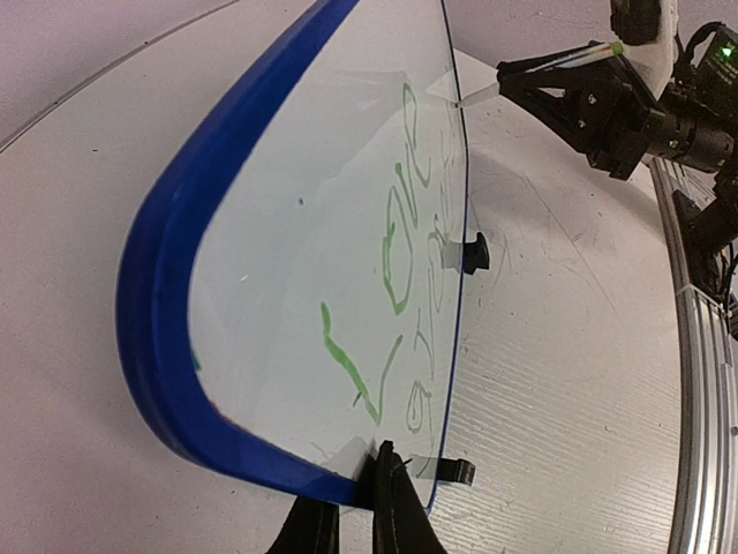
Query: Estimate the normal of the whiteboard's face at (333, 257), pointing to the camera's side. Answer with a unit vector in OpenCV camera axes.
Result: [0.94, 0.01, -0.34]
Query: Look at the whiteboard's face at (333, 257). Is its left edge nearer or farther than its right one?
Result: nearer
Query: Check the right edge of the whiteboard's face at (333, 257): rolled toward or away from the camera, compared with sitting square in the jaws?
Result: away
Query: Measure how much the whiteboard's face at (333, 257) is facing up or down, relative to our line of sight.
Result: 1 degree up
